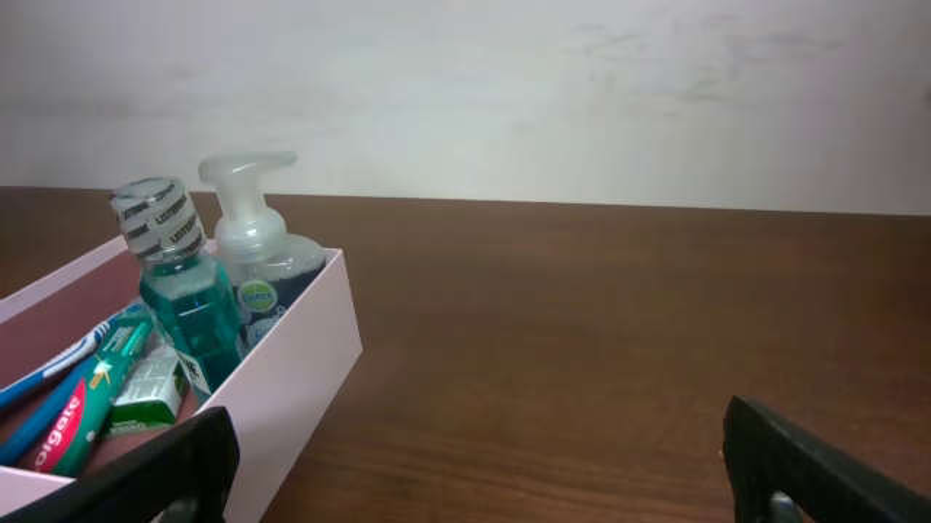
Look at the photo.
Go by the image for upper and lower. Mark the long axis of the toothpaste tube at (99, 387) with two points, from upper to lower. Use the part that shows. (141, 314) and (49, 473)
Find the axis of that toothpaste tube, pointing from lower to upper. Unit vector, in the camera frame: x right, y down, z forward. x=0.05, y=-0.78, z=0.63
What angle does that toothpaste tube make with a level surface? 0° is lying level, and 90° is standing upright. 21°
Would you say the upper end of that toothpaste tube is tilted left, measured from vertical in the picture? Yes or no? No
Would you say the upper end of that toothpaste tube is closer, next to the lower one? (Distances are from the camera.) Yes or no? No
